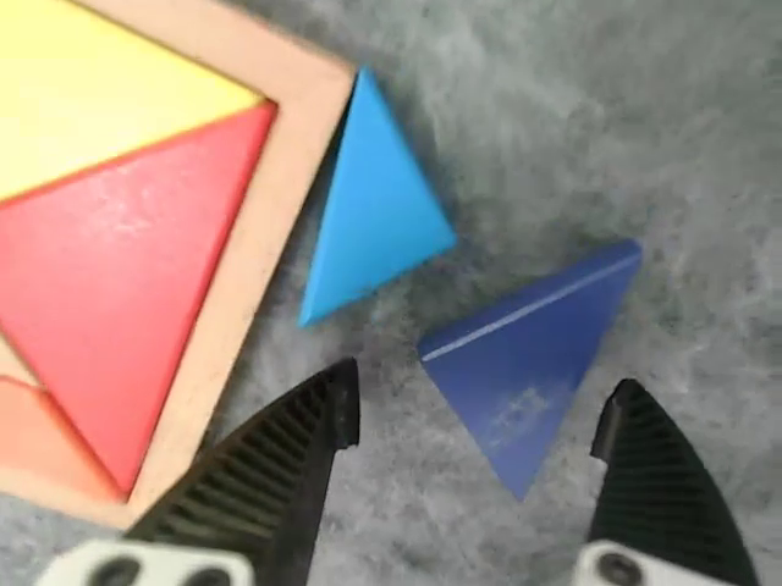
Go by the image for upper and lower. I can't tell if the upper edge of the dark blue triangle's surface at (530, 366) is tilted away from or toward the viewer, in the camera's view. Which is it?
Toward

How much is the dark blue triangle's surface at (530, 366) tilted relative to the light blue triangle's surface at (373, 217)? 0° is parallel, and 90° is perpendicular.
4 degrees

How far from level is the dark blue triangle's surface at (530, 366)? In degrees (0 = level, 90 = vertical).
2 degrees

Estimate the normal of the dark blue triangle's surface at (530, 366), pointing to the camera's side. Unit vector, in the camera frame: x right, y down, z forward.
[-0.01, 0.46, -0.89]

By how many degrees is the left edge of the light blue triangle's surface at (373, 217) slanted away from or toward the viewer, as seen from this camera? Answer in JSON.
{"direction": "none", "degrees": 0}

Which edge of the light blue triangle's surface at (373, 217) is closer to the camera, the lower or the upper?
Upper

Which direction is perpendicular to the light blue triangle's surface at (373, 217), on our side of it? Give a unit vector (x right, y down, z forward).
[0.02, 0.41, -0.91]

